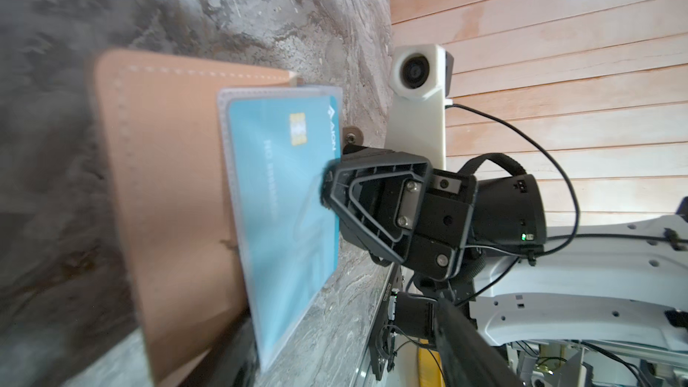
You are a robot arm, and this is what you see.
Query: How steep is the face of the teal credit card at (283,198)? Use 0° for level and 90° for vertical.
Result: 11°
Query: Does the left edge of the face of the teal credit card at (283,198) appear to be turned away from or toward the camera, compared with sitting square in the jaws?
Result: Toward the camera
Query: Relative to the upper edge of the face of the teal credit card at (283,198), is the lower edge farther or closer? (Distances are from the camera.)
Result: Farther
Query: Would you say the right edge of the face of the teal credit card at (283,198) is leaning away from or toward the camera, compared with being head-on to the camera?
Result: Away from the camera
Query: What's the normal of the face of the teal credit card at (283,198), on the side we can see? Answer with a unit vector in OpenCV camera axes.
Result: (0.86, 0.17, -0.47)
